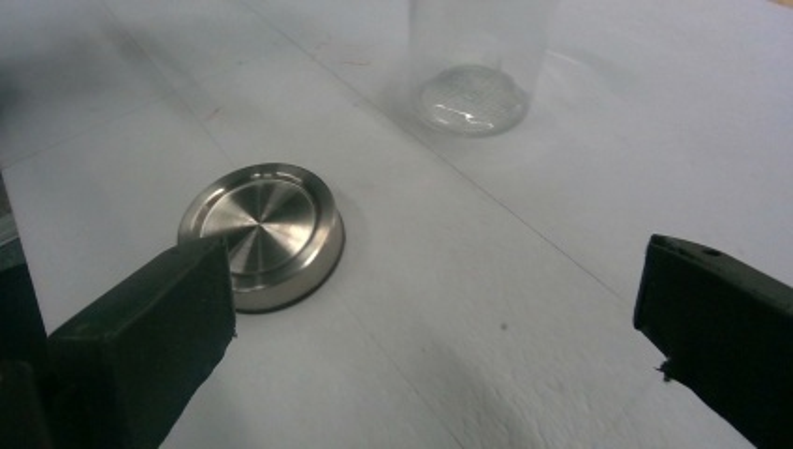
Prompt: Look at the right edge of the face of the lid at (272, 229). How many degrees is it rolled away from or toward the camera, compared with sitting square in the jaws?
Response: 3 degrees toward the camera

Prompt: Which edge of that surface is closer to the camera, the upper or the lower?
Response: The lower edge

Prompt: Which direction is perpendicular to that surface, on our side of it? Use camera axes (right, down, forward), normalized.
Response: (-0.05, -0.57, -0.82)

